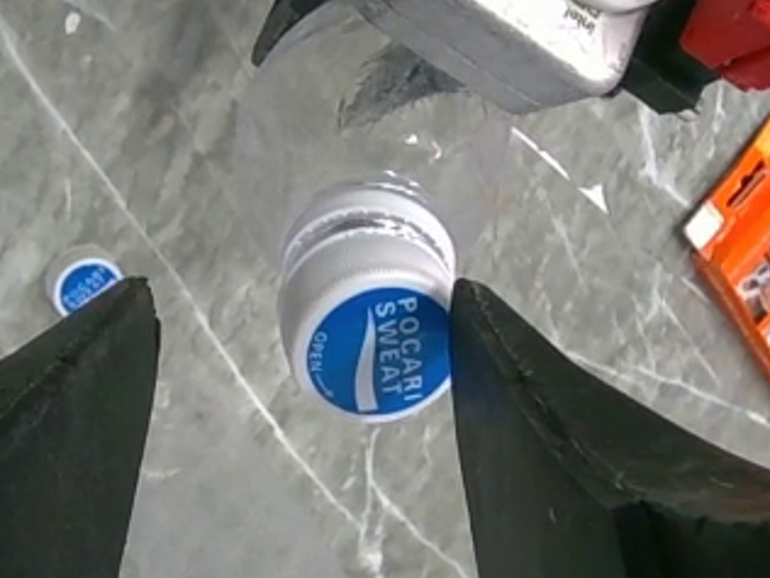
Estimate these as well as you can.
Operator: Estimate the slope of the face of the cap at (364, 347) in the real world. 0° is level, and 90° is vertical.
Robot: 21 degrees
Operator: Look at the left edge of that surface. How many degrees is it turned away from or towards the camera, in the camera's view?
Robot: towards by 8 degrees
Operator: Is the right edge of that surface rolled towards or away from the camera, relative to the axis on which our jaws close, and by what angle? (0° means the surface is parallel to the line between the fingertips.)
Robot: away by 6 degrees
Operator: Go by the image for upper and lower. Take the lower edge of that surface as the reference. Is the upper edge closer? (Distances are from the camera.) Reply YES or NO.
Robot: YES
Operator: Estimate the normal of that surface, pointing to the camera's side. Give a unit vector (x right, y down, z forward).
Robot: (0.13, 0.47, -0.87)
